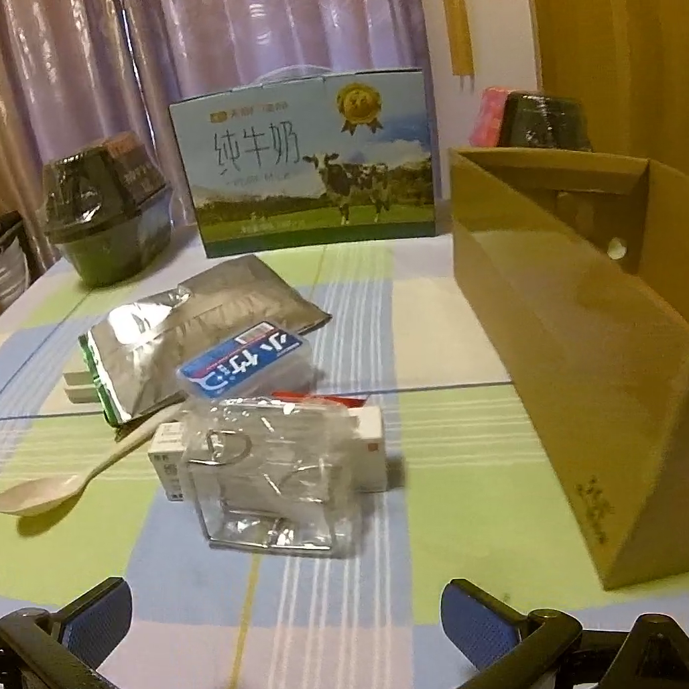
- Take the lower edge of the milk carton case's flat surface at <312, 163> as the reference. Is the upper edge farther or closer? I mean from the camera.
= Closer
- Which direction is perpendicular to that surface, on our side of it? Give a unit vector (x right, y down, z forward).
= (-0.01, 0.53, -0.85)
